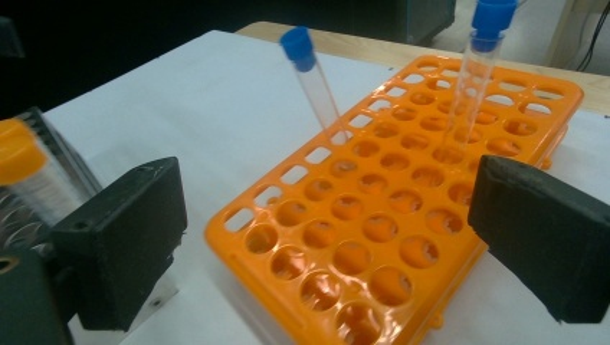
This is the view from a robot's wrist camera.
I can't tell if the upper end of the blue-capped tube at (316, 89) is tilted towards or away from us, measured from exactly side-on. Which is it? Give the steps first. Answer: Ends: upper (290, 29); lower (339, 145)
Axis, lower to upper (right, down, forward): [-0.36, -0.58, -0.74]
Result: towards us
